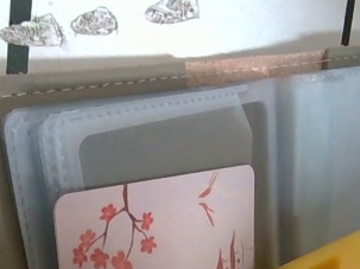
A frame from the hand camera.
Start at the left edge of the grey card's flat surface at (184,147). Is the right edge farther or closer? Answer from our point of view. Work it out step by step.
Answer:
Normal (right, down, forward): [0.70, -0.09, -0.71]
Result: Farther
